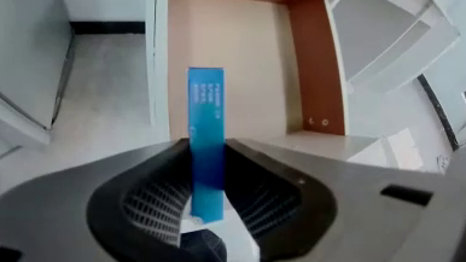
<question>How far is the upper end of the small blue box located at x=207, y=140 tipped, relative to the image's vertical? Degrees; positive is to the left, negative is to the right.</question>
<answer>2</answer>
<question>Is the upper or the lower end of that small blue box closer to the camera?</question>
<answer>Upper.</answer>
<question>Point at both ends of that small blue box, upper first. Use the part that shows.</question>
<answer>x=204, y=67 and x=210, y=221</answer>
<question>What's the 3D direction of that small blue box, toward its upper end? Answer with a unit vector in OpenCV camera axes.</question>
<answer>(-0.03, -0.95, -0.31)</answer>
